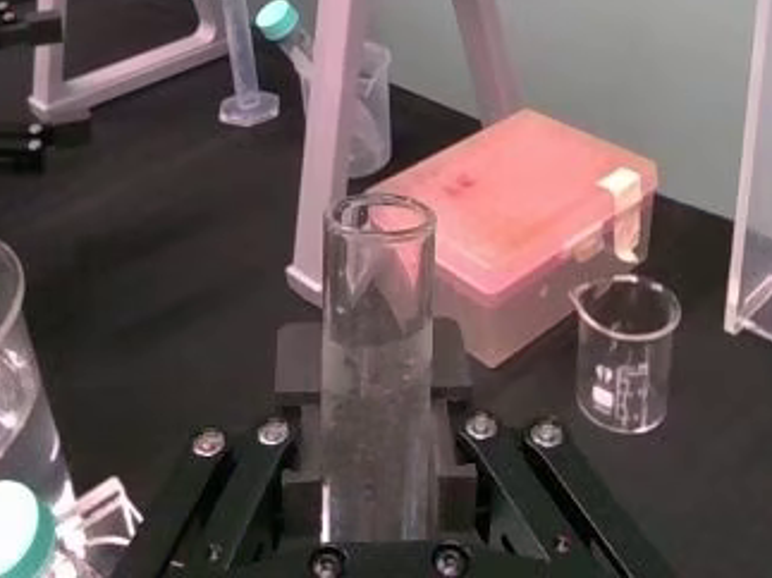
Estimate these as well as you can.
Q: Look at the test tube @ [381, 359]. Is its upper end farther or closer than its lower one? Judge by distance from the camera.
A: Closer.
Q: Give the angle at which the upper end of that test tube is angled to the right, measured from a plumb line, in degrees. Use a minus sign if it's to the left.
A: 7
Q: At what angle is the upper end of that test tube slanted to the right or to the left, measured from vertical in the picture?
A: 1° right.
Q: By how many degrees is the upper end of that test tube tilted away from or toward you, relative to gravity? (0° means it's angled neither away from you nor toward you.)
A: 21° away.
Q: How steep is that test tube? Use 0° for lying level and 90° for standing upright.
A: 68°.
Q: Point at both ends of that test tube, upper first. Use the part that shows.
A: [384, 192] and [377, 544]
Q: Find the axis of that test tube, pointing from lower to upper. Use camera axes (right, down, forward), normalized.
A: (0.03, -0.95, -0.31)
